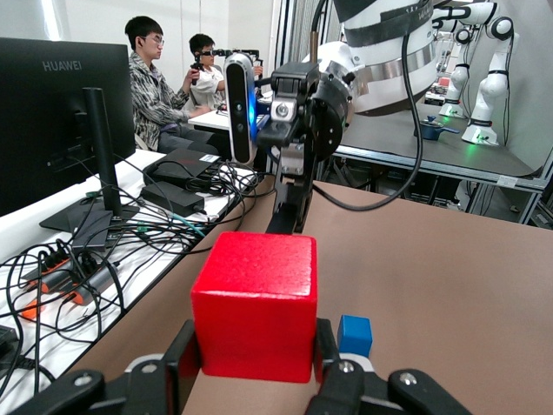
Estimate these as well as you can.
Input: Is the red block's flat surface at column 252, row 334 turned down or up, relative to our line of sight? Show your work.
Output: Normal (right, down, forward): [-0.06, 0.41, -0.91]
Result: Down.
